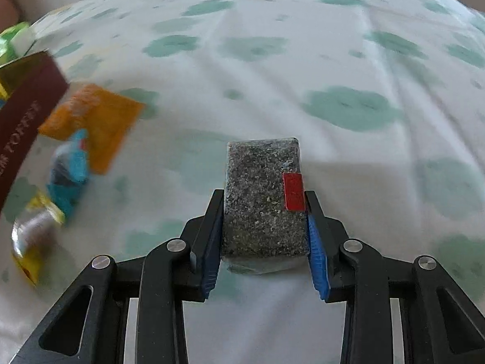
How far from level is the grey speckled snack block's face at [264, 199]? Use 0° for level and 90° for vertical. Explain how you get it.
Normal (right, down, forward): x=-0.10, y=-0.45, z=-0.89
Up: x=-0.12, y=-0.48, z=-0.87
Result: 2 degrees

